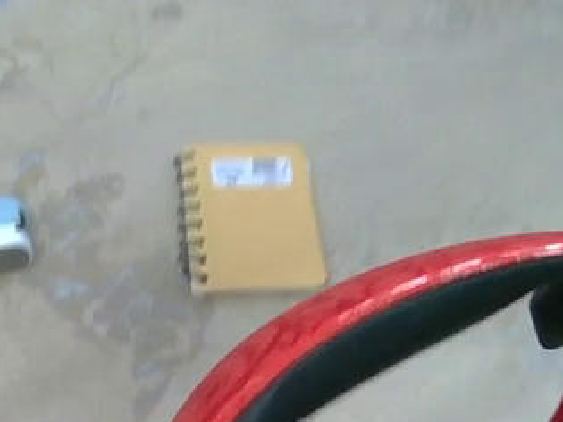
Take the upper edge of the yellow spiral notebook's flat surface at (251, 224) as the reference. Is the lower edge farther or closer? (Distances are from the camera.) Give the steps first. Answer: Normal (right, down, forward): (0.21, -0.57, -0.80)
Result: closer
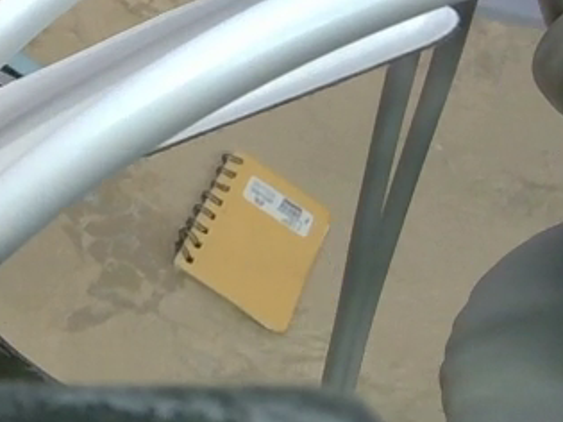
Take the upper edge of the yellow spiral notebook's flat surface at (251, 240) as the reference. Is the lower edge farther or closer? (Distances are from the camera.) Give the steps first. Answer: Normal (right, down, forward): (0.54, -0.33, -0.77)
Result: closer
